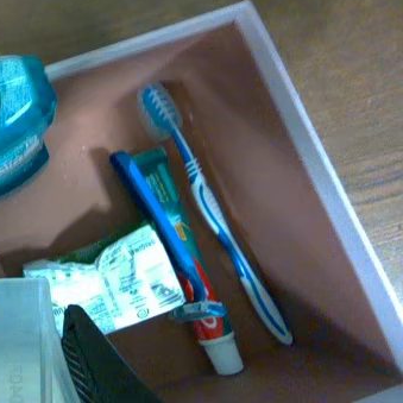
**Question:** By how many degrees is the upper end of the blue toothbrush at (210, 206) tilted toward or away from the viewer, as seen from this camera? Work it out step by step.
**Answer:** Ends: upper (147, 86); lower (283, 346)
Axis, lower to upper (right, down, forward): (-0.43, -0.90, -0.12)
Result: toward the viewer by 9°

